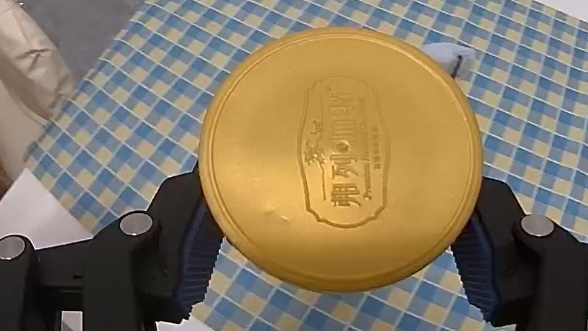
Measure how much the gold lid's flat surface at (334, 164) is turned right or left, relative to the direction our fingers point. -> 2 degrees left.
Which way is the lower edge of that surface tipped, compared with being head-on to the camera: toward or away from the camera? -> Toward.
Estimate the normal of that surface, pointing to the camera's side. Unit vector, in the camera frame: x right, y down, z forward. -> (-0.10, -0.19, -0.98)
